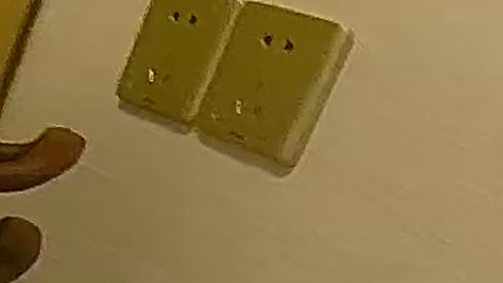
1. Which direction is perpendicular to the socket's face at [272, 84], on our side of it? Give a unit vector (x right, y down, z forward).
(-0.69, -0.28, -0.66)
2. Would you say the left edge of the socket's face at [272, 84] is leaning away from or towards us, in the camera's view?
Away from us.
